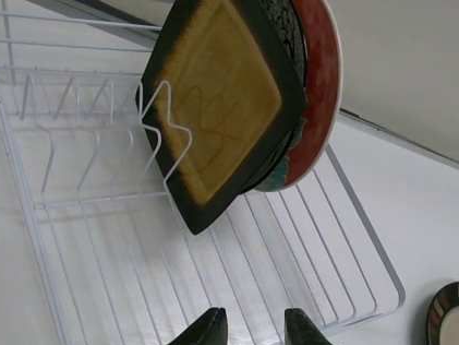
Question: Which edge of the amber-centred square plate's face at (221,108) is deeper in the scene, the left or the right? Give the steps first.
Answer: Normal (right, down, forward): (-0.75, -0.03, -0.67)
Result: The left edge.

